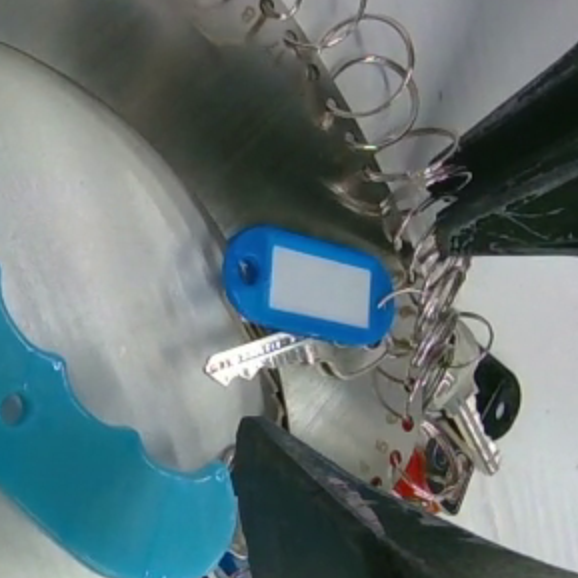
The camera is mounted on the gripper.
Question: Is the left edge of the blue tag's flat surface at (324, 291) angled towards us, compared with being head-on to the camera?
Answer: yes

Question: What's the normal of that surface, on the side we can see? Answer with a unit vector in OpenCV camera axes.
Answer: (0.64, -0.07, -0.76)

